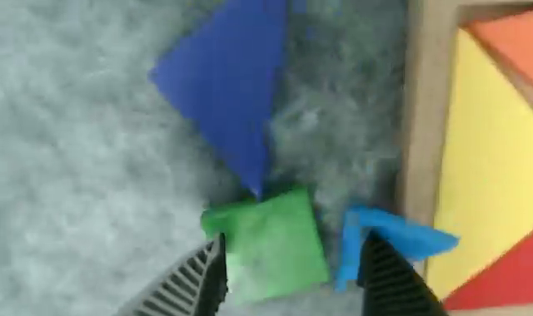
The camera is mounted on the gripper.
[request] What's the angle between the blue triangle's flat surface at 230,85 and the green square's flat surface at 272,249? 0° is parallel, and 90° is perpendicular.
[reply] 1 degree
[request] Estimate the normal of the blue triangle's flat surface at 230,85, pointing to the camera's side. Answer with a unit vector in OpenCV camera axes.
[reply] x=0.00, y=0.31, z=-0.95
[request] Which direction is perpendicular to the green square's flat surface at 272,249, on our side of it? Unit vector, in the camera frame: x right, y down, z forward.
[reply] x=0.01, y=0.32, z=-0.95
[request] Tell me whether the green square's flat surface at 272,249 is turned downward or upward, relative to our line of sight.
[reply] downward
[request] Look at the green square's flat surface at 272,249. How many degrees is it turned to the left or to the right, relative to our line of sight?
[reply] to the right by 2 degrees
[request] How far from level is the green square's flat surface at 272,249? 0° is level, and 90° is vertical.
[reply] 1 degree
